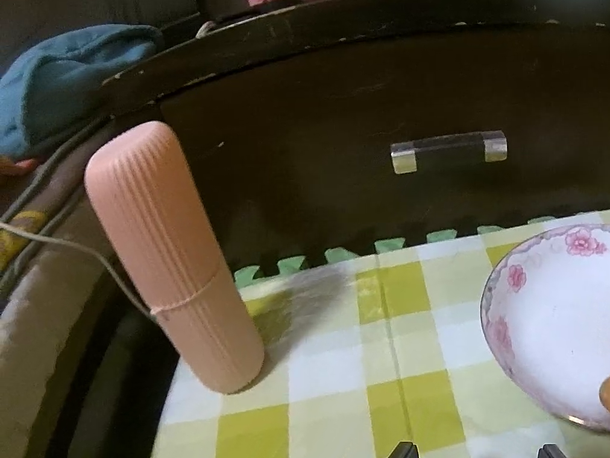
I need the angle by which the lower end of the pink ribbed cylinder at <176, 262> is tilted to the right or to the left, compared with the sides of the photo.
Right by 27 degrees.
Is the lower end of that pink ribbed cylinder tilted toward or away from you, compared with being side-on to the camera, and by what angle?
Away by 30 degrees.
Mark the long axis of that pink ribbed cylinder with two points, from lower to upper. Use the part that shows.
<247, 384> and <120, 134>
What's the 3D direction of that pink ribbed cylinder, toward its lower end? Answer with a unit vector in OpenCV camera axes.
[0.26, 0.82, 0.51]
